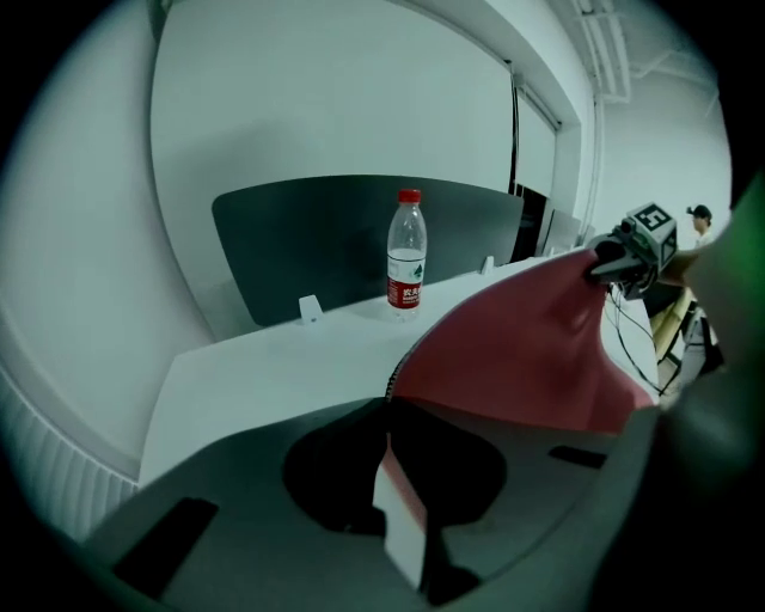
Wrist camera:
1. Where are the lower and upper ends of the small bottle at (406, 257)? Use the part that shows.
(400, 321) and (411, 189)
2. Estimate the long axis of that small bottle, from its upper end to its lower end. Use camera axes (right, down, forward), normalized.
[-0.03, 0.88, 0.48]
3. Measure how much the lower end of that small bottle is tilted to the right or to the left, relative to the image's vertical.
to the left by 5°
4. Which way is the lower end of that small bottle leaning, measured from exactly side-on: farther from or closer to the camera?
farther from the camera
